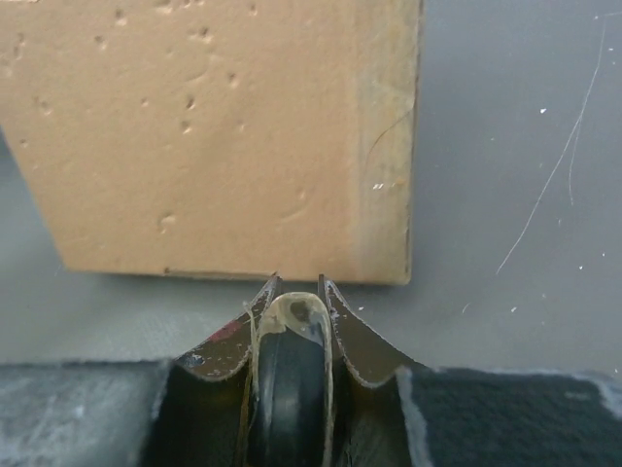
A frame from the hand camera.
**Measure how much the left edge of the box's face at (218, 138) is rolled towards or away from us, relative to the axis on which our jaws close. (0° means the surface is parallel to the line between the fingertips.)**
Away by 9 degrees.

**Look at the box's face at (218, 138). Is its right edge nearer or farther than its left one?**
Nearer.

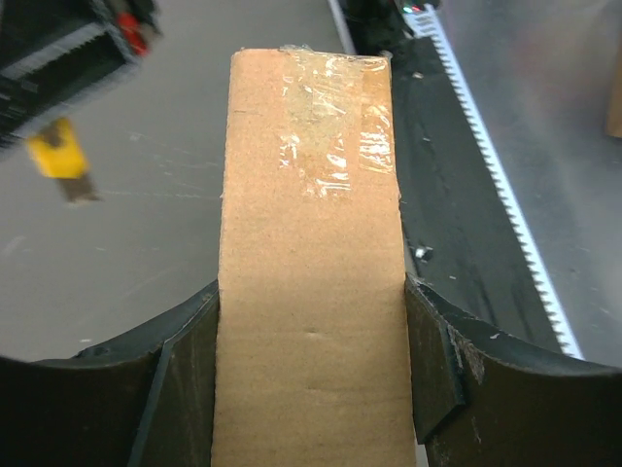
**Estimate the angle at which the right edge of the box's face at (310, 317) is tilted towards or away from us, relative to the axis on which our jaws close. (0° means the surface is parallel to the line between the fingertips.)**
Away by 8 degrees.

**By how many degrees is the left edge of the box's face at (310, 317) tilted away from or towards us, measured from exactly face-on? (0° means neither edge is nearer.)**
Towards by 6 degrees.

